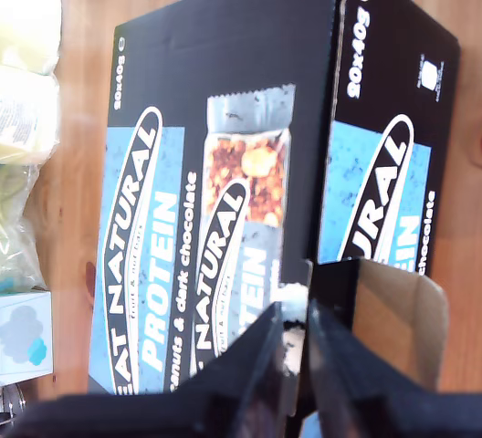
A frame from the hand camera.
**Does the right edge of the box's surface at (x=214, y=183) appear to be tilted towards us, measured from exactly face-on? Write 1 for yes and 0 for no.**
1

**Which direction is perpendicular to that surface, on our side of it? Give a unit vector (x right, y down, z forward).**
(-0.74, -0.02, -0.67)

